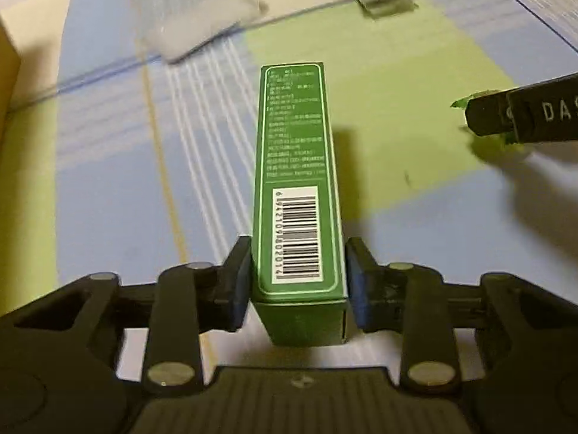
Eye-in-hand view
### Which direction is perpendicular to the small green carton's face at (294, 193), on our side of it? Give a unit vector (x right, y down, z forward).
x=-0.09, y=-0.52, z=-0.85

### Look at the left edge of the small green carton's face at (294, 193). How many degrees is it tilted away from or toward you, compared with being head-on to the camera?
5° away

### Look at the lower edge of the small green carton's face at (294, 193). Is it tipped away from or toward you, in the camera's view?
Toward

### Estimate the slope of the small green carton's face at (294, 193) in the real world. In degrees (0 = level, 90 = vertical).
3°

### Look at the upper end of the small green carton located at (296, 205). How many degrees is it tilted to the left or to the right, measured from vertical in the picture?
3° left

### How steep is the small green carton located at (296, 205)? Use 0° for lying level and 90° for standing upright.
2°

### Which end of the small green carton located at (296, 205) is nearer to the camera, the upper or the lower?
Lower

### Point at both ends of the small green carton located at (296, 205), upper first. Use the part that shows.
(289, 63) and (303, 346)

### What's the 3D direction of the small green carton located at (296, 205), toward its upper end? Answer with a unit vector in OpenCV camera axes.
x=-0.03, y=-0.86, z=0.51

